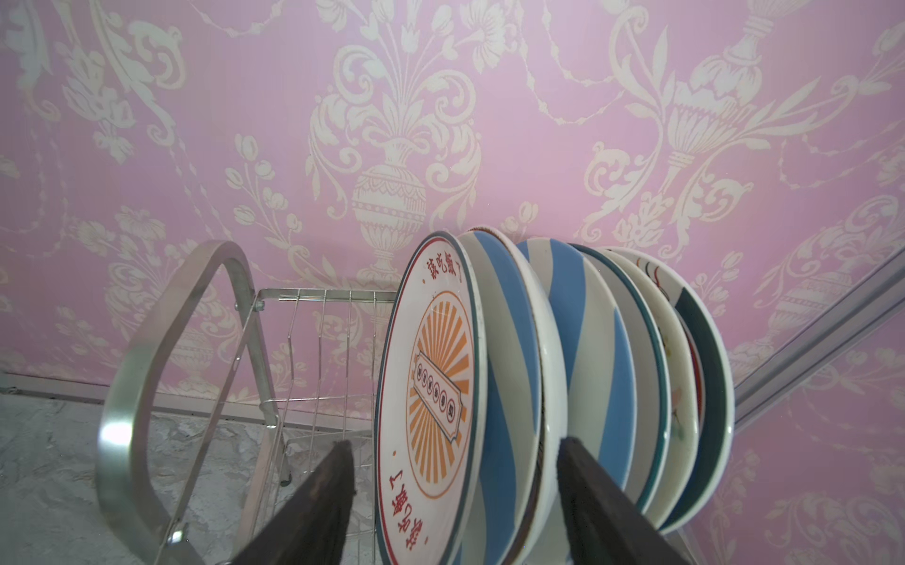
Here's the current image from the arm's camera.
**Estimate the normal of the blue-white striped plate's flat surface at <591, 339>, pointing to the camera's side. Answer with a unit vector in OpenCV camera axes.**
x=-0.91, y=-0.17, z=-0.39

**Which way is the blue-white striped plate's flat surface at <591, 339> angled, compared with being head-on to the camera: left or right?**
left

